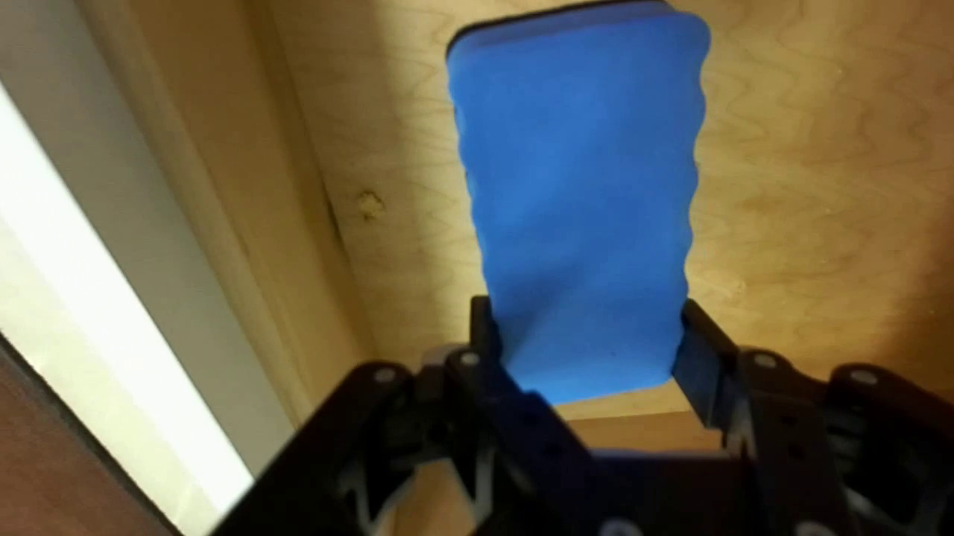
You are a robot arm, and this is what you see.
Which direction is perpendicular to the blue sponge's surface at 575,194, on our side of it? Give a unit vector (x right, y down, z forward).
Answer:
x=0.08, y=0.46, z=-0.88
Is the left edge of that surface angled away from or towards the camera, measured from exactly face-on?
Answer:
Towards
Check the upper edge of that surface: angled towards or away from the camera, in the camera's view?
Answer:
Towards
